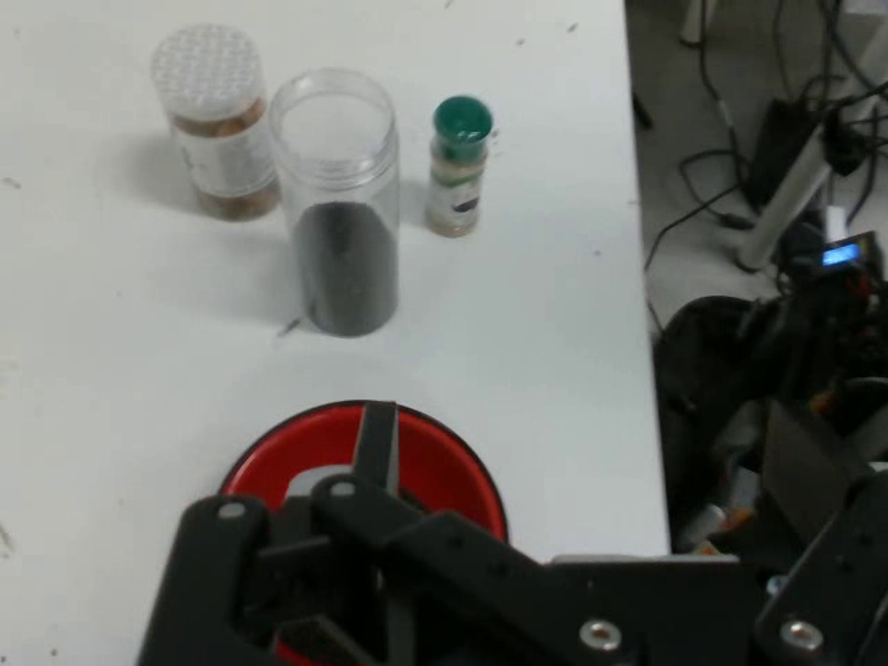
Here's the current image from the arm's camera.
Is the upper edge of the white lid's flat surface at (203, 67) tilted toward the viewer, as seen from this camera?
no
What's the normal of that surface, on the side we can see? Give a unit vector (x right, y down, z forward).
(0.07, -0.42, -0.90)
